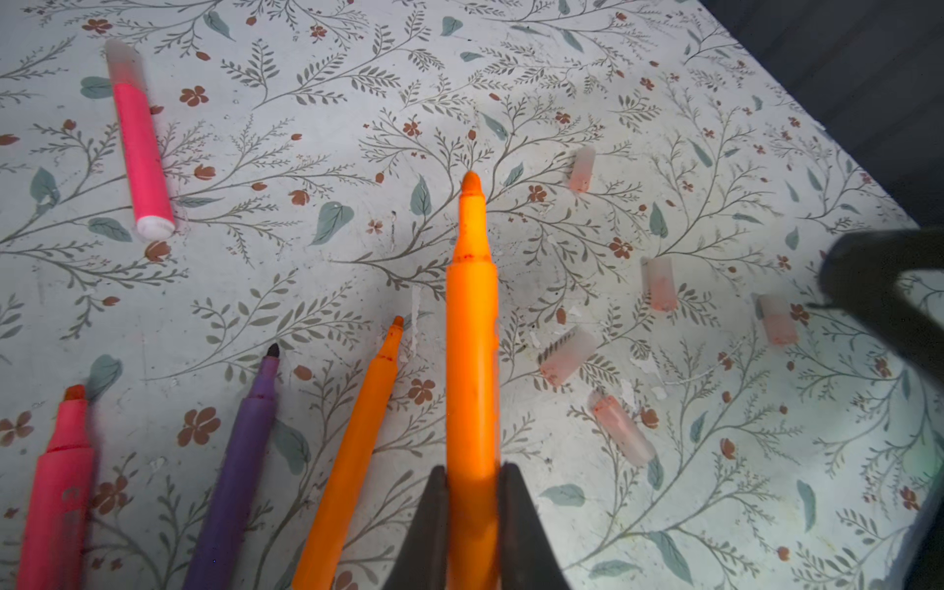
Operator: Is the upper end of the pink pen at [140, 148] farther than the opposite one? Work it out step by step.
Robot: Ends: upper [120, 40]; lower [156, 239]
Axis, lower to upper (right, down, forward): (-0.43, -0.86, 0.29)
Result: yes
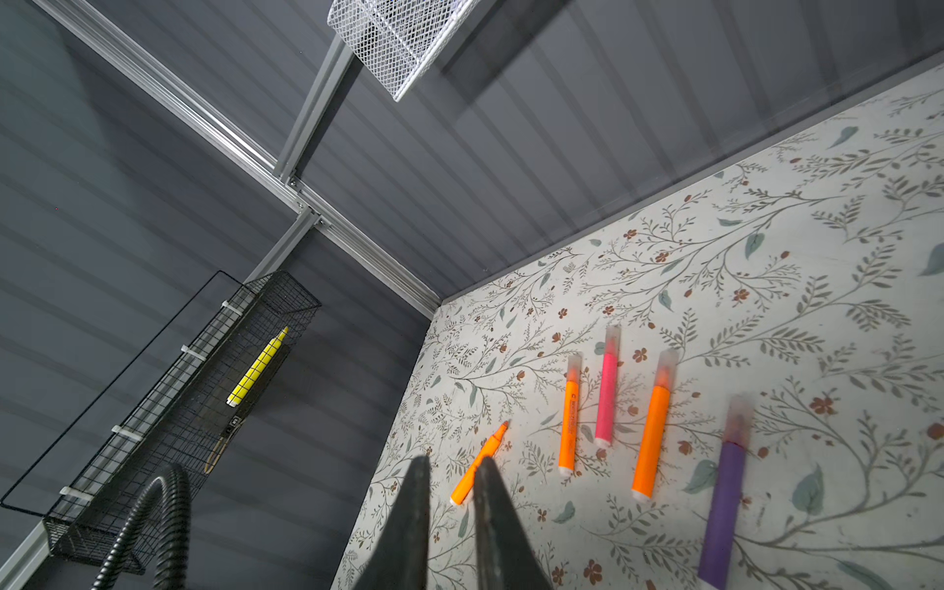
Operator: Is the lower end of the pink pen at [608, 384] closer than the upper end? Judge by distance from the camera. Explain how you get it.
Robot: Ends: lower [602, 448]; upper [614, 325]
Axis, upper to lower (right, down, forward): (-0.31, 0.78, -0.54)
Result: yes
